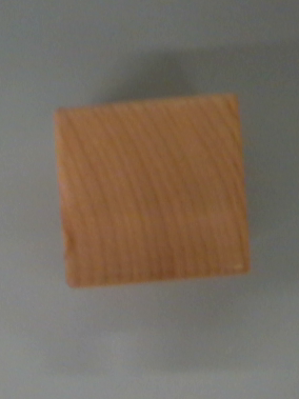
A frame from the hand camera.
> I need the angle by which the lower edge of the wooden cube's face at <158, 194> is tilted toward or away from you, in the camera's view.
1 deg toward.
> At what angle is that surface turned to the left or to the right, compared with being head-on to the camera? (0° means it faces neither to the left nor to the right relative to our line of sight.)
4 deg right.
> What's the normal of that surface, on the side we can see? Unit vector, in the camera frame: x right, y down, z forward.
x=0.06, y=-0.01, z=-1.00
